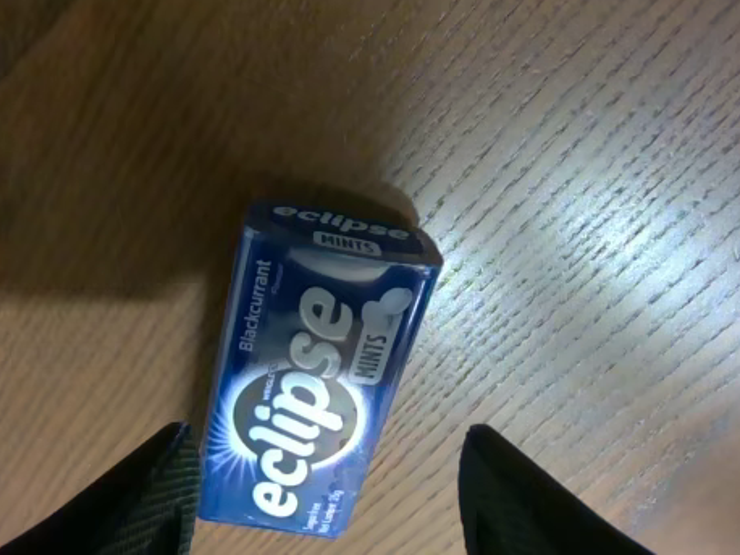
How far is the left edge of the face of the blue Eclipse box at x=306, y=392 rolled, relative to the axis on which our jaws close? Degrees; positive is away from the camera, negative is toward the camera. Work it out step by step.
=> Normal (right, down, forward): [0.09, 0.42, -0.90]
Line between the fingertips: [1.00, 0.01, 0.09]
Result: -1
